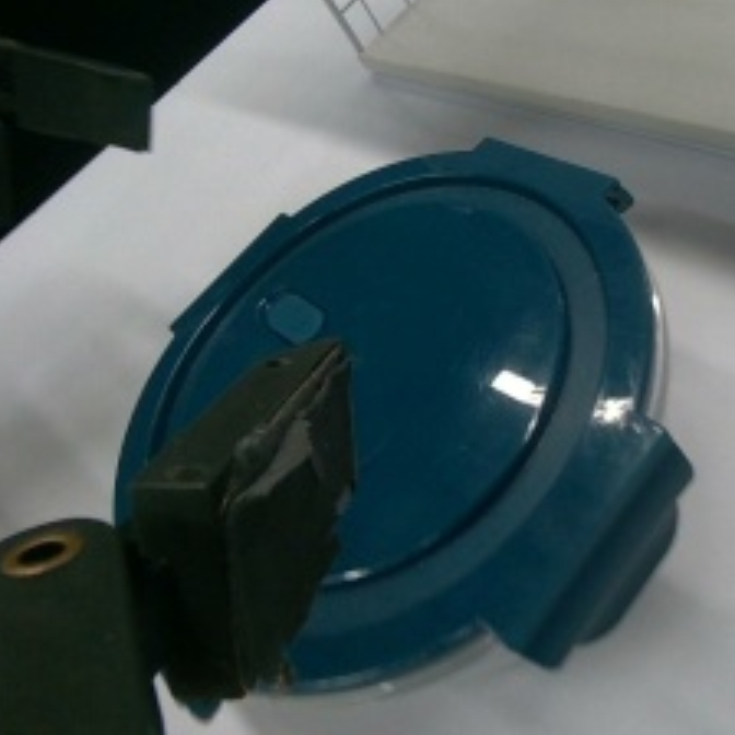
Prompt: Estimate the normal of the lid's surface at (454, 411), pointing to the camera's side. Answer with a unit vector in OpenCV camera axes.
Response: [-0.53, -0.49, -0.70]

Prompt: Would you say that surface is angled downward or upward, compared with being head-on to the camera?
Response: Up.

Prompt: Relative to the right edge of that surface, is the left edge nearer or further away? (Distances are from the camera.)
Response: Further away.

